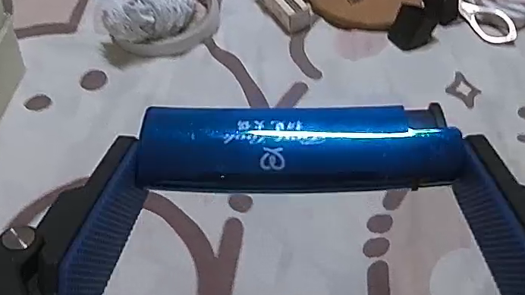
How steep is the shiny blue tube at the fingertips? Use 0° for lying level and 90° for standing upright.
2°
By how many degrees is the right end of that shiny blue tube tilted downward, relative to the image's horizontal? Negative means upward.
-1
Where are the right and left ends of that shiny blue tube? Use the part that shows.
(466, 144) and (135, 150)
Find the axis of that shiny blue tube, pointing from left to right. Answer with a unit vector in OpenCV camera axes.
[1.00, -0.01, -0.04]
